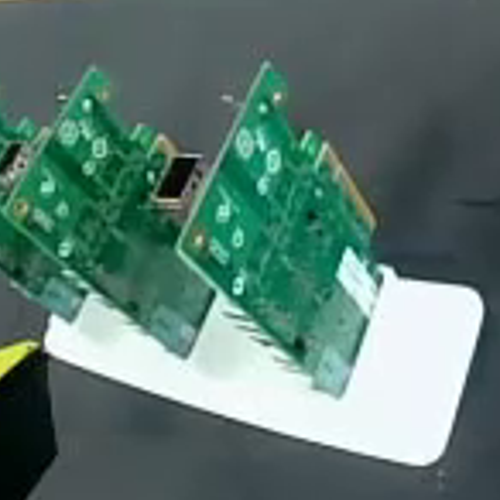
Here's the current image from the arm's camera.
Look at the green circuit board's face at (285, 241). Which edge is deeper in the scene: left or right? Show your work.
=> Normal (right, down, forward): (0.79, 0.20, -0.58)
Result: right
